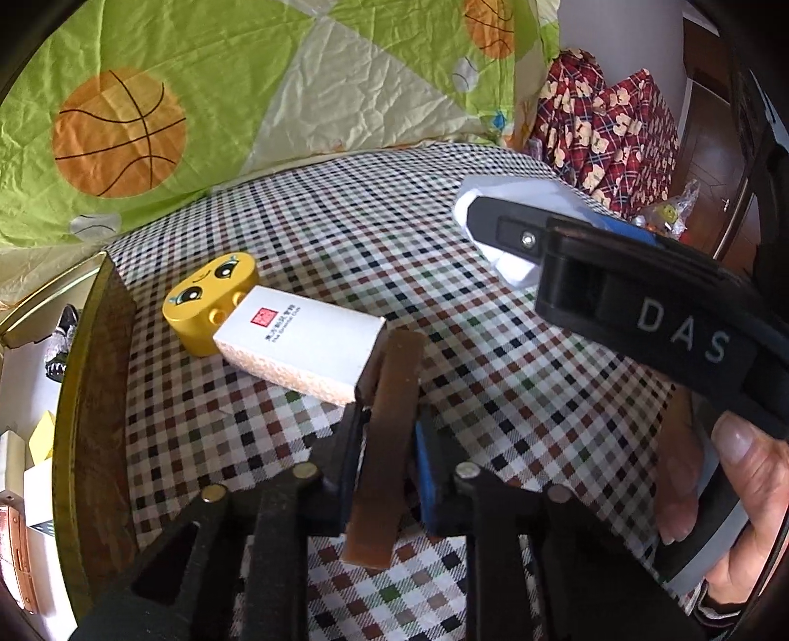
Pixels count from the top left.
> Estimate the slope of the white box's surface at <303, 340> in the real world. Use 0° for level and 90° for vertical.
1 deg
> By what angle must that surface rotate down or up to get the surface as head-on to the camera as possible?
Turn it 39 deg down
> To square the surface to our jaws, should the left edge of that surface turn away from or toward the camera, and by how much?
0 deg
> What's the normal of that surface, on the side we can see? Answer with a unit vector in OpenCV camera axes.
x=0.04, y=-0.67, z=-0.74
